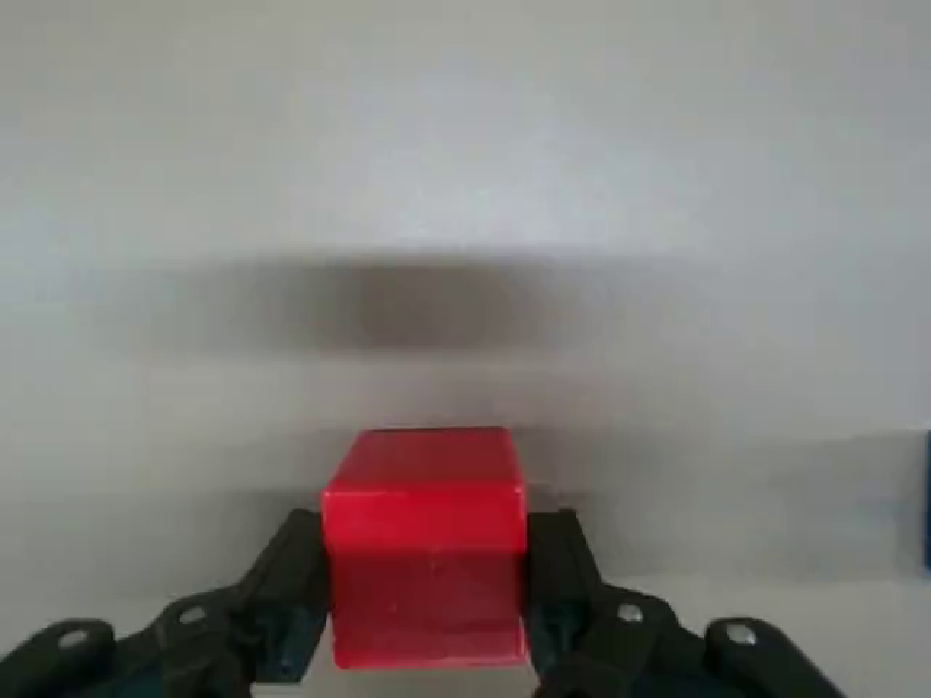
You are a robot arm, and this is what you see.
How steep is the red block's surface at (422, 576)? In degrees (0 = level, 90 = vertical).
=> 3°.
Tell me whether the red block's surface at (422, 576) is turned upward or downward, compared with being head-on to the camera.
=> Downward.
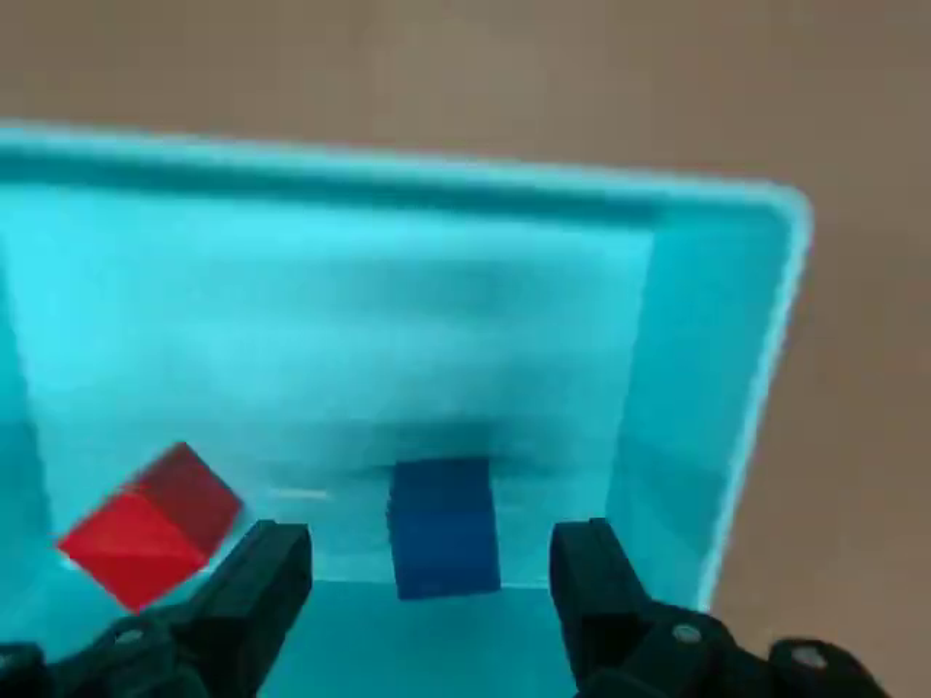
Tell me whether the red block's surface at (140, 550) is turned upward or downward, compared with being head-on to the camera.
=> Downward.
